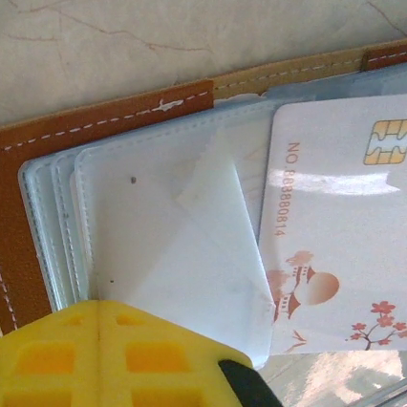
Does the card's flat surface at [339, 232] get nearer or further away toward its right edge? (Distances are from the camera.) Further away
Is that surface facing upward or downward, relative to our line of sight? Downward
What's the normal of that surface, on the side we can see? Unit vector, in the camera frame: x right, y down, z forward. [0.32, 0.52, -0.79]
